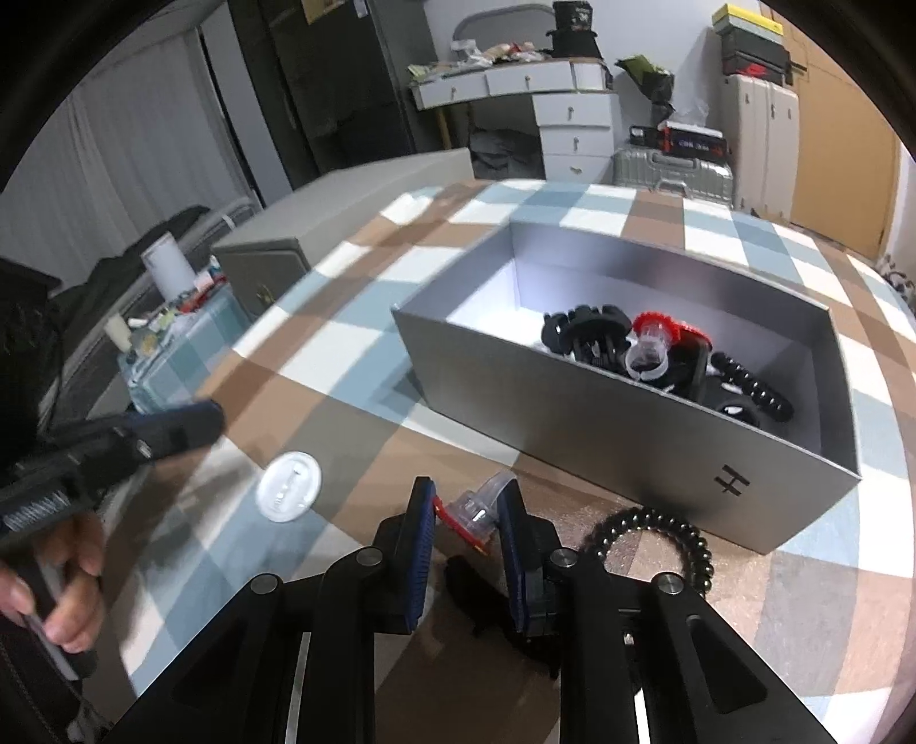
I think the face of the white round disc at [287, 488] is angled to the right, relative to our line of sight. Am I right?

nope

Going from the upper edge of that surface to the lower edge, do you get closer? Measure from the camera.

yep

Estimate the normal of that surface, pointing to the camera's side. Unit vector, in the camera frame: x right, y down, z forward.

(-0.21, -0.68, -0.70)

